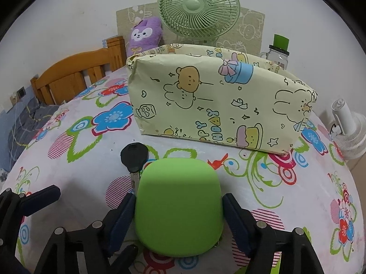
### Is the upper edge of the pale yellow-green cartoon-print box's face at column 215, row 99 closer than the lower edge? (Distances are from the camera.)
Yes.

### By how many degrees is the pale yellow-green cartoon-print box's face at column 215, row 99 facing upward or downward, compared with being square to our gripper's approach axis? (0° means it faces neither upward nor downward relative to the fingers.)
Downward by 38 degrees.

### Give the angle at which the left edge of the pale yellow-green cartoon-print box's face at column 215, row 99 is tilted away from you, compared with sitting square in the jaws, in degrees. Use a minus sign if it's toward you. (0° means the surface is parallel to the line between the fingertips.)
12

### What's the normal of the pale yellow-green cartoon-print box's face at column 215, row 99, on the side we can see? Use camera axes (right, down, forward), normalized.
[-0.18, 0.68, -0.71]

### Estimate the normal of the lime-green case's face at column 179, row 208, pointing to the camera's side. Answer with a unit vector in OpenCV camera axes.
[0.02, -0.74, -0.67]

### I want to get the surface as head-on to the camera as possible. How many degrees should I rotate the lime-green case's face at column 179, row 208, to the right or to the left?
0 degrees.

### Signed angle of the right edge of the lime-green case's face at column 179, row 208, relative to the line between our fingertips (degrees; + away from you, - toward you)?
0

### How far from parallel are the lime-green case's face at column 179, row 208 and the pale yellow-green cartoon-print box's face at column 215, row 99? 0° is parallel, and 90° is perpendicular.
88 degrees.

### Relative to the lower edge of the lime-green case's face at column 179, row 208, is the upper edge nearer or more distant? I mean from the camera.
More distant.

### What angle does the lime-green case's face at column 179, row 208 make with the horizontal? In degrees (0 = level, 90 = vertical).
1 degree.

